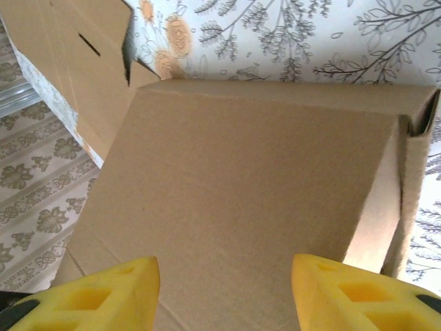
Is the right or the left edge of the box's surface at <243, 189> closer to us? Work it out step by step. Normal (right, down, forward): (-0.60, -0.30, -0.74)
Result: the right edge
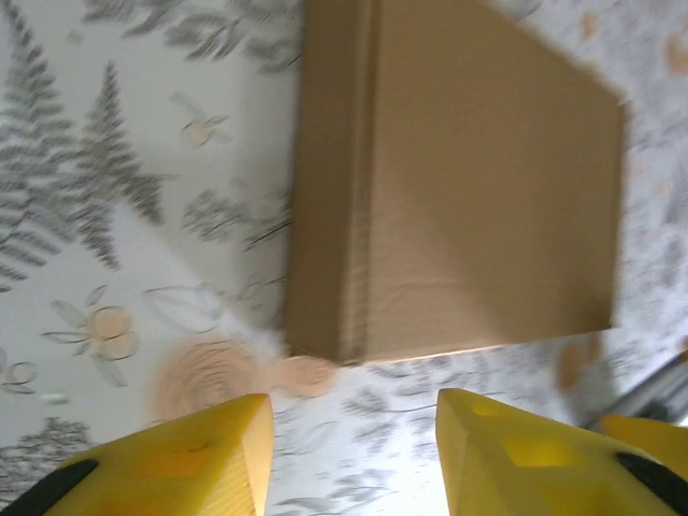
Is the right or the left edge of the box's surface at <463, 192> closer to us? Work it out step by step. Normal (right, down, forward): (0.60, 0.02, -0.80)
Result: the left edge
